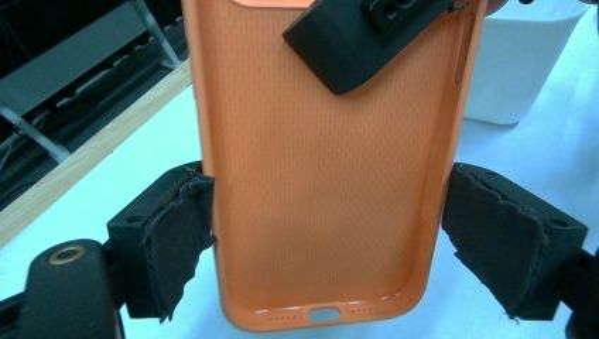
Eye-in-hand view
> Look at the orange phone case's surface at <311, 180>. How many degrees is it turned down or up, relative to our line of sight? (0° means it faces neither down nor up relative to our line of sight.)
down by 22°
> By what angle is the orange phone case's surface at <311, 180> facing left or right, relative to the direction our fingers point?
right by 3°
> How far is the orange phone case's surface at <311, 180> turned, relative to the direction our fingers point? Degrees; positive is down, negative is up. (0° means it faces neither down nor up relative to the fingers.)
3
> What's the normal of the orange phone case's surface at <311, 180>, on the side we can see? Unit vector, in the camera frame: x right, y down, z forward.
[0.06, 0.35, -0.94]
